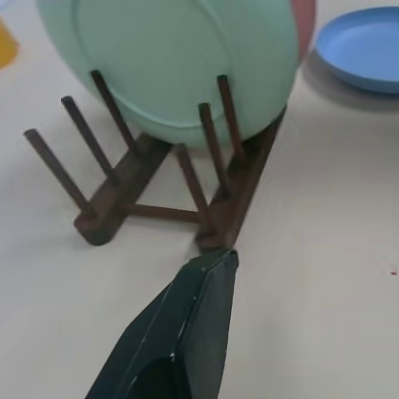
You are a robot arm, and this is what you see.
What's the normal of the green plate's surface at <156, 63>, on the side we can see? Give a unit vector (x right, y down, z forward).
x=-0.33, y=0.70, z=-0.63

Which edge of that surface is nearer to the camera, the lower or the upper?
the upper edge

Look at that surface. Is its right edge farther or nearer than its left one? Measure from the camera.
nearer

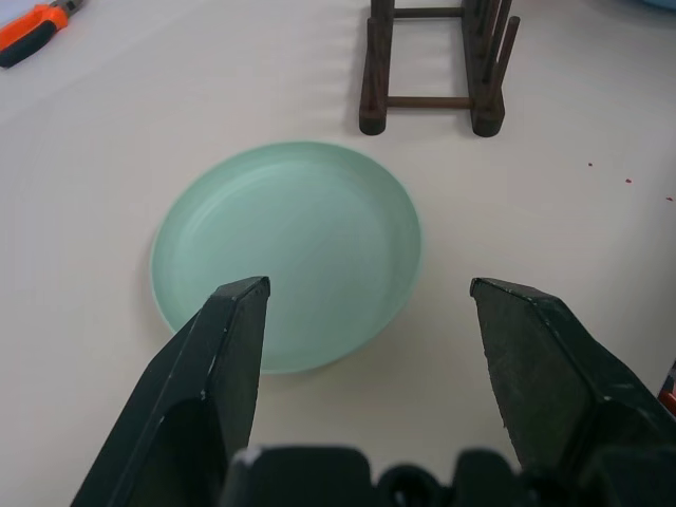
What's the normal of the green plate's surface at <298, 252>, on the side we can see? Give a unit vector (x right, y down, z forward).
x=-0.08, y=-0.52, z=-0.85

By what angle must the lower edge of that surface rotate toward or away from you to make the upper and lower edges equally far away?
turn it away from me by 32 deg

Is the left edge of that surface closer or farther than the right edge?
farther

